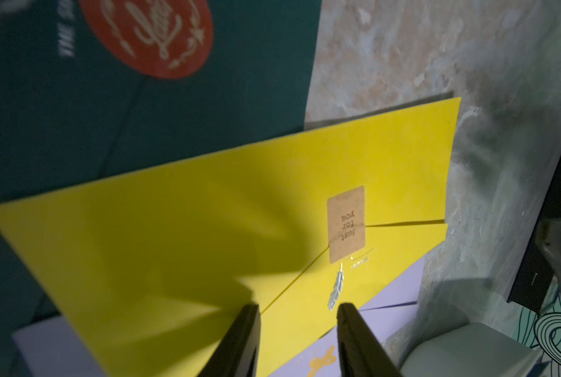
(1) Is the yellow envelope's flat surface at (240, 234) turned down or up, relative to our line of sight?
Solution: down
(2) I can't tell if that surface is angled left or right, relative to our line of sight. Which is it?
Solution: right
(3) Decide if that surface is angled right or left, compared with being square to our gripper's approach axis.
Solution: right
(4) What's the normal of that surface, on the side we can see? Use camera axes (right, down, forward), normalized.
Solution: (0.41, 0.24, -0.88)
